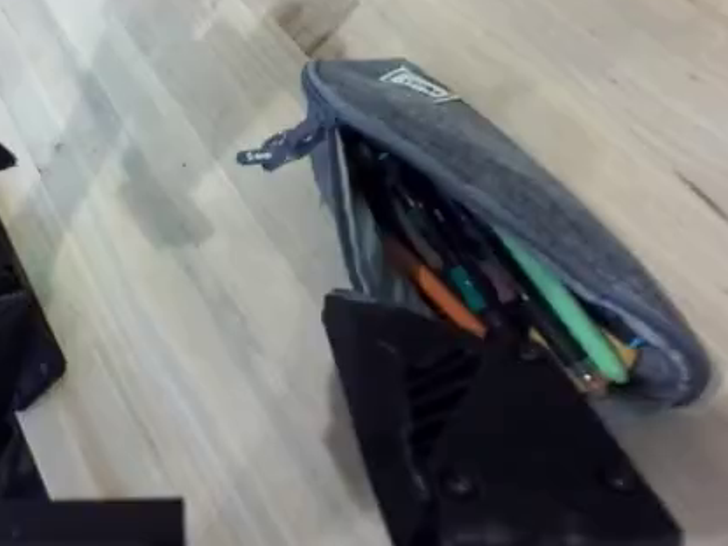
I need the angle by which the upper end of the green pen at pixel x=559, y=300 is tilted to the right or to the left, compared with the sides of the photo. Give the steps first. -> Ends: upper x=499, y=226; lower x=625, y=381
Result: left by 39 degrees
